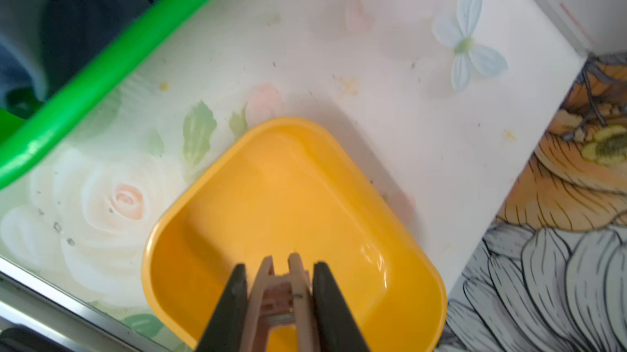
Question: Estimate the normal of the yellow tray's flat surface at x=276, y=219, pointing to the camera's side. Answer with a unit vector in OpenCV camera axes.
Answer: [0.36, 0.22, -0.91]

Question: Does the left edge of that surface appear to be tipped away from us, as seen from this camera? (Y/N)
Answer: N

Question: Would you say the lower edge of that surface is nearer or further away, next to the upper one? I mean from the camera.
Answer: further away

